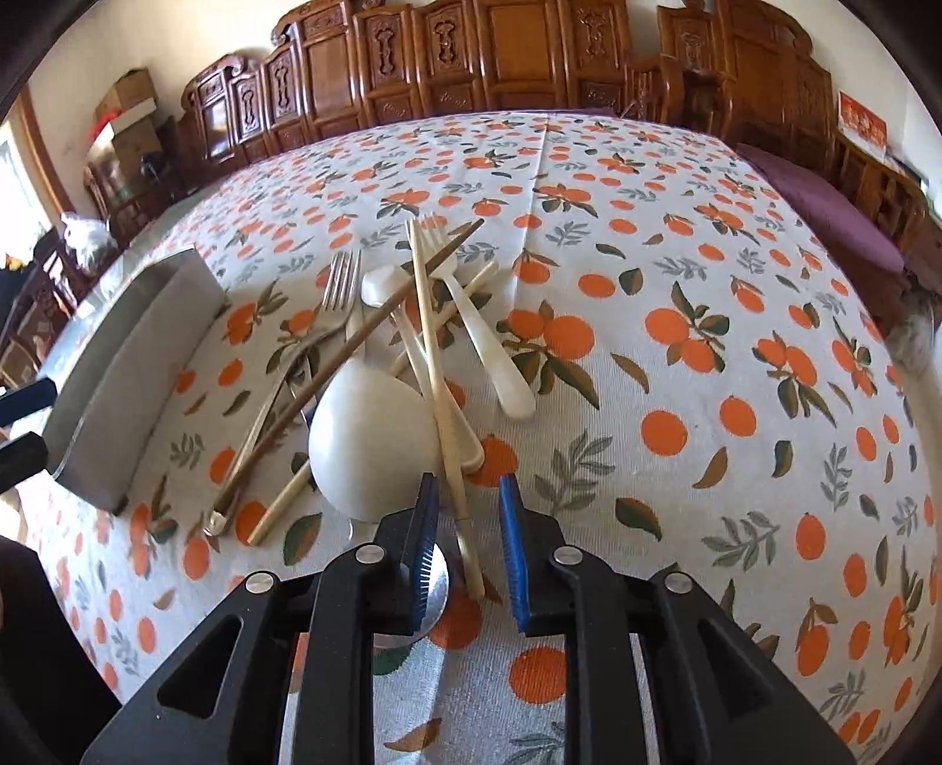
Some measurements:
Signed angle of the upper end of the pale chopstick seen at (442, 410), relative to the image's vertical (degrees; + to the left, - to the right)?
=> 10
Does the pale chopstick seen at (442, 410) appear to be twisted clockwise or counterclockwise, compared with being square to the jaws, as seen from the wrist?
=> Counterclockwise.
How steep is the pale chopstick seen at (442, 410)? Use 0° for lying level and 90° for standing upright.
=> 7°.
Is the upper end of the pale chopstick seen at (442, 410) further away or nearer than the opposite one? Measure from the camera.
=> Further away.
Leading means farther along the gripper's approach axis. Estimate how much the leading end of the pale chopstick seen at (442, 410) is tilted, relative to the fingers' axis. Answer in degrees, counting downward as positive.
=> -47
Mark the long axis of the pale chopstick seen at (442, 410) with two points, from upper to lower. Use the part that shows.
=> (413, 220) and (477, 599)
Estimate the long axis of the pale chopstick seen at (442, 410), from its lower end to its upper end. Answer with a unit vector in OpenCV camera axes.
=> (-0.19, -0.84, 0.50)
